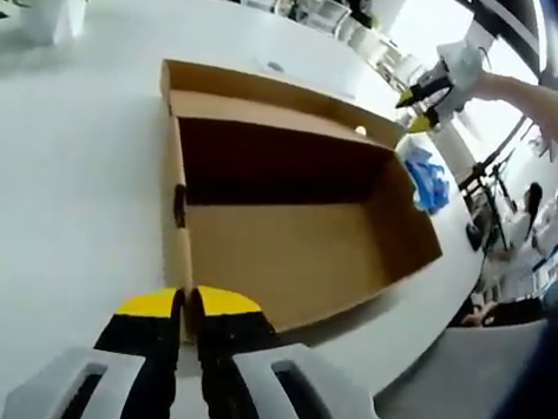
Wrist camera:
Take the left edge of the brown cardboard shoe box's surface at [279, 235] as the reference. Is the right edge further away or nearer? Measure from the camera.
further away

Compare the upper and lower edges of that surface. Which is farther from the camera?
the upper edge

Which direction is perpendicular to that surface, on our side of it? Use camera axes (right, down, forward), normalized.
[0.49, -0.45, -0.75]

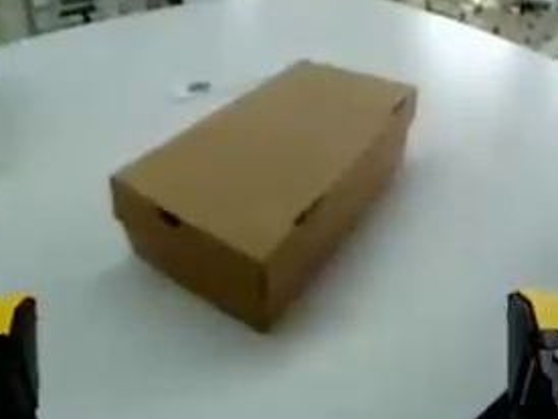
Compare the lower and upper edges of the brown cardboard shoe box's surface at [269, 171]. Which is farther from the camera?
the upper edge

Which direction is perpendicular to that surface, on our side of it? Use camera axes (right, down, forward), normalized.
[-0.02, -0.75, -0.66]

